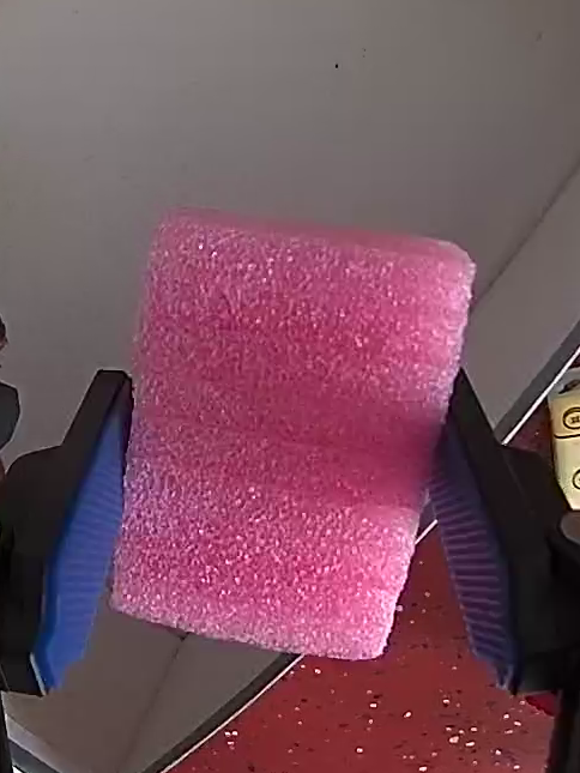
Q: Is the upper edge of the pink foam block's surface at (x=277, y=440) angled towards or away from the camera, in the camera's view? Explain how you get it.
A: Normal (right, down, forward): (-0.09, 0.25, -0.96)
Result: Towards the camera
